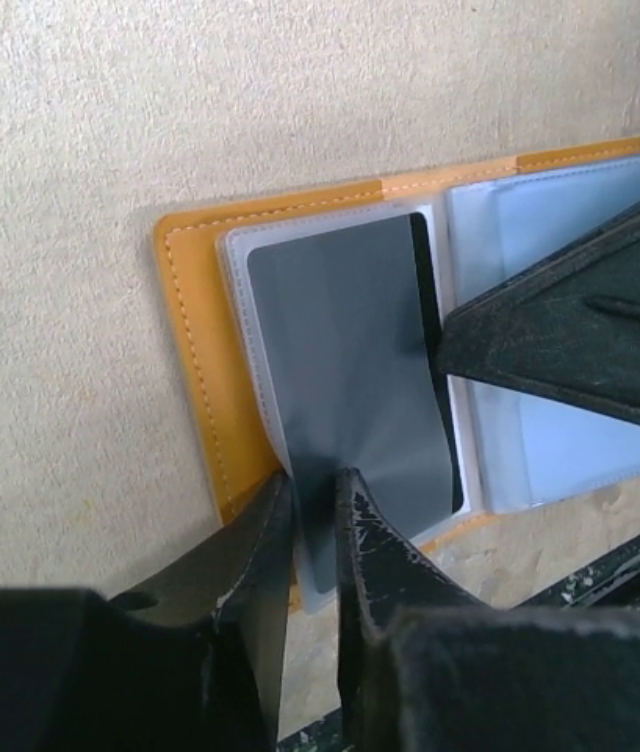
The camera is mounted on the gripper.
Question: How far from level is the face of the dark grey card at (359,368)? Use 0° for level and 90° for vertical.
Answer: 2°

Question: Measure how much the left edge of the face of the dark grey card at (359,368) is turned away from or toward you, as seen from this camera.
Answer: Toward by 29°

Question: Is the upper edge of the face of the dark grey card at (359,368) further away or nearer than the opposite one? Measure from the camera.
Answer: Nearer

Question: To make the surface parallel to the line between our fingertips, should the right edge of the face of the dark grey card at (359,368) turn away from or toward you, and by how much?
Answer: Turn it toward me by 27°

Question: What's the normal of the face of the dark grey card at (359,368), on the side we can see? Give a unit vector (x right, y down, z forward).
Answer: [0.42, 0.13, -0.90]

